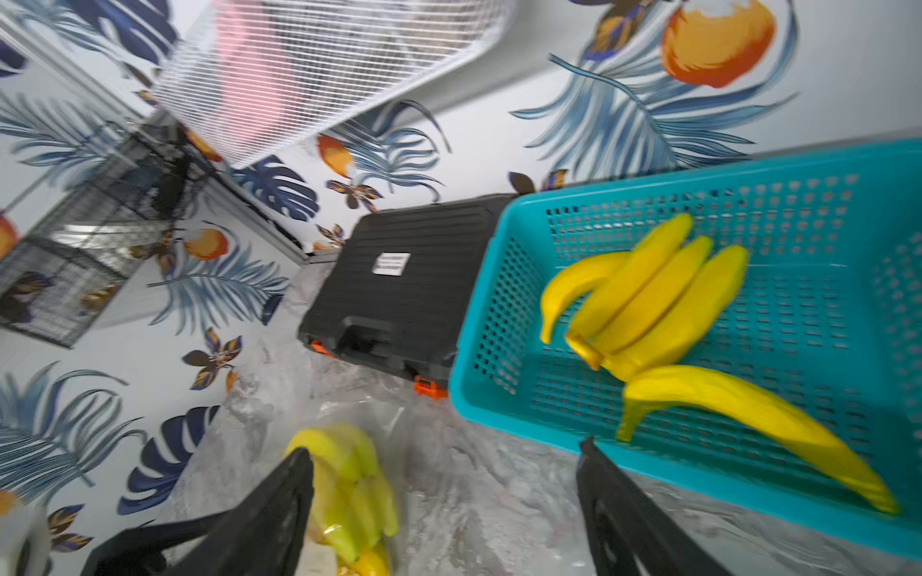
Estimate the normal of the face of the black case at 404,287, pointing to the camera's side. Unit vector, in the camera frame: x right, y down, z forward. x=-0.47, y=-0.51, z=-0.72
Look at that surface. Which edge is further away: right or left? the left edge
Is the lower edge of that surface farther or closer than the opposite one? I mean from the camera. closer
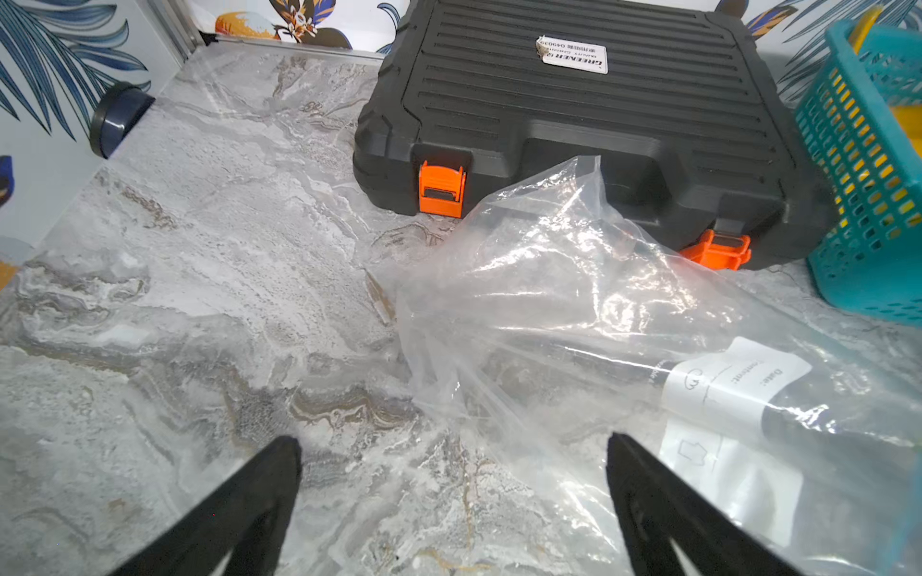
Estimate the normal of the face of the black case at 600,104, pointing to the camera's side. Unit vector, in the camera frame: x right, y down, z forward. x=0.08, y=-0.43, z=-0.90
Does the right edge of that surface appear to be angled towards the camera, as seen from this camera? no
